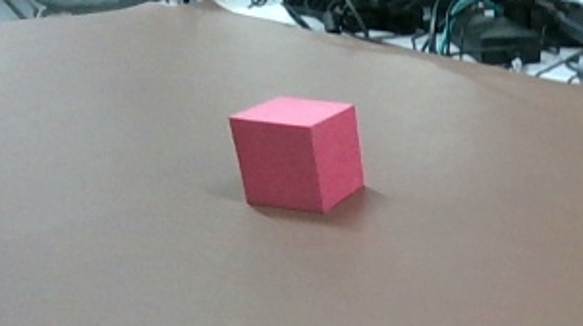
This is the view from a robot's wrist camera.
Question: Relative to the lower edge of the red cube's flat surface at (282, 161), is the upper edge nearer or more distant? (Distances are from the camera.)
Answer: Nearer

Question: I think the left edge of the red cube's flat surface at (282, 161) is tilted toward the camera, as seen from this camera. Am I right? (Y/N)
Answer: N

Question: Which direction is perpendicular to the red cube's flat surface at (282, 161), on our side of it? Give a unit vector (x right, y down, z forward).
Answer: (-0.53, 0.31, -0.79)

